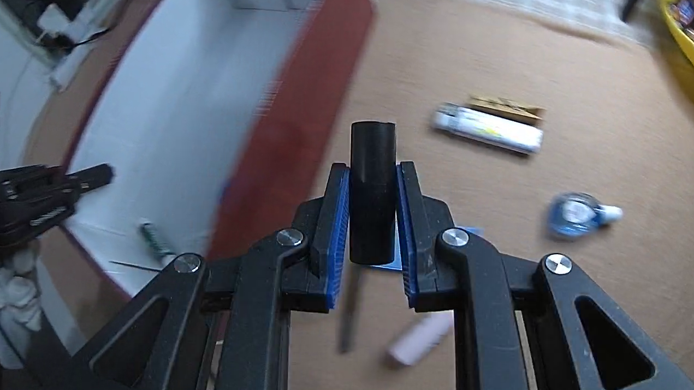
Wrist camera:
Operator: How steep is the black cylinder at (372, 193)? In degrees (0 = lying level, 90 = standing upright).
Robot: 18°
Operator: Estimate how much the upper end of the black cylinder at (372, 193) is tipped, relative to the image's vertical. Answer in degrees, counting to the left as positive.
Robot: 0
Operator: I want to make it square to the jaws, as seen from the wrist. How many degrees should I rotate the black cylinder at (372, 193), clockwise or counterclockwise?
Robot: turn it 1° clockwise
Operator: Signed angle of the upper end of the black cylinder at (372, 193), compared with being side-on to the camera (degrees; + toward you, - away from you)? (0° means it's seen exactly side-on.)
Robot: 5
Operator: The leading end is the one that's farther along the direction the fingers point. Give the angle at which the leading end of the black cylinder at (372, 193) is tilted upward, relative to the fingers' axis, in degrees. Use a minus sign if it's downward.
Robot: 62
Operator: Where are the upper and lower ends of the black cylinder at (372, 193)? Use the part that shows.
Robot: (371, 121) and (373, 265)
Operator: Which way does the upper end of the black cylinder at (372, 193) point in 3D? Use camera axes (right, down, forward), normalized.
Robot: (0.00, -1.00, -0.09)
